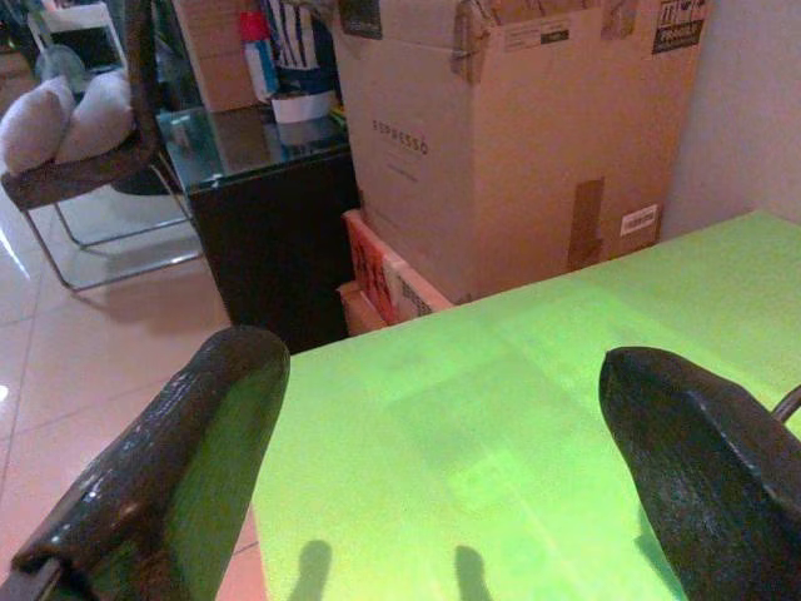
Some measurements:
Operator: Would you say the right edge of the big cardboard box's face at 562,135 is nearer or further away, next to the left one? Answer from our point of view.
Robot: further away
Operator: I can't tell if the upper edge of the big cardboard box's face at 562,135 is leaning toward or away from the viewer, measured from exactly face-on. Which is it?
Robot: toward
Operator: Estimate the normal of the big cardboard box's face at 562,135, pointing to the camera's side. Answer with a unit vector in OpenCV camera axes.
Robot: (0.44, 0.47, -0.76)
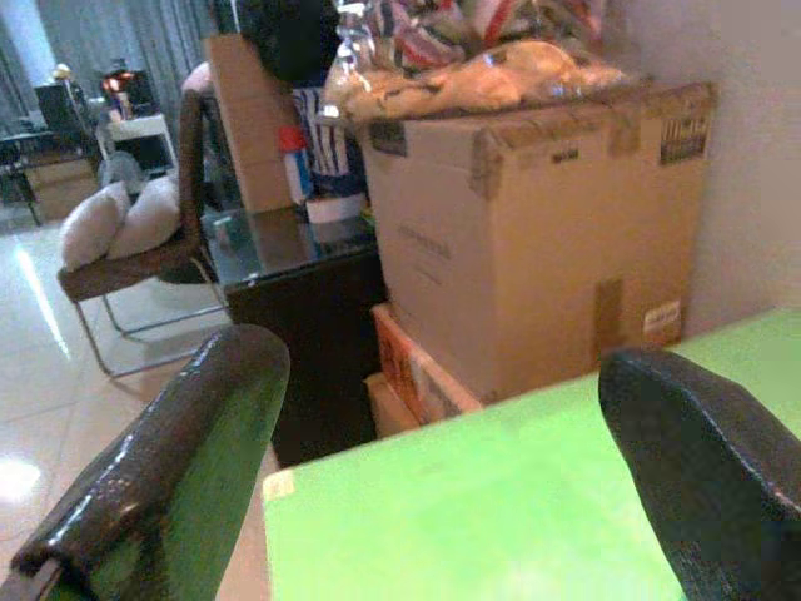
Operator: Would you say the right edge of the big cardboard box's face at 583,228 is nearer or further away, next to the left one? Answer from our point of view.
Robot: further away
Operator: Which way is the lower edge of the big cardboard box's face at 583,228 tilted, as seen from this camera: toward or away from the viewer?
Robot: away
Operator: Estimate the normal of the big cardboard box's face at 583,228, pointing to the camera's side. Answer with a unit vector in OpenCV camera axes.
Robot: (0.40, 0.33, -0.85)
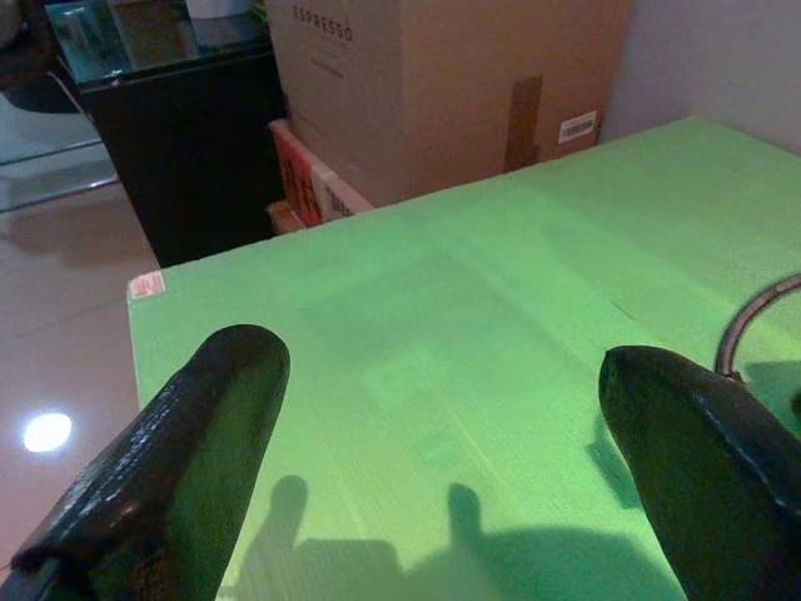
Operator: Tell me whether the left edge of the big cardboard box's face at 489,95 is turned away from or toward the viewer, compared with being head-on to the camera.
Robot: toward
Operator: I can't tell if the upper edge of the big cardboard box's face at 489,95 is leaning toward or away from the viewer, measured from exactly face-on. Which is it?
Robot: toward
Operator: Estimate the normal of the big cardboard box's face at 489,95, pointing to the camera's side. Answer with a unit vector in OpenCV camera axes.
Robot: (0.53, 0.55, -0.65)
